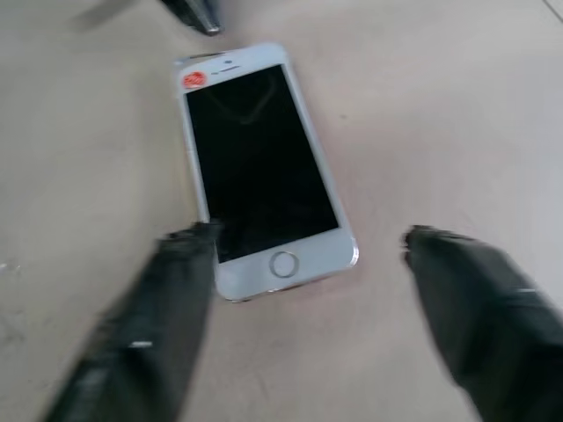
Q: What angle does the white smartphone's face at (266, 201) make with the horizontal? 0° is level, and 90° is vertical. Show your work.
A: Normal (right, down, forward): [-0.01, -0.33, -0.94]
Up: [0.01, -0.33, -0.94]
Result: 1°
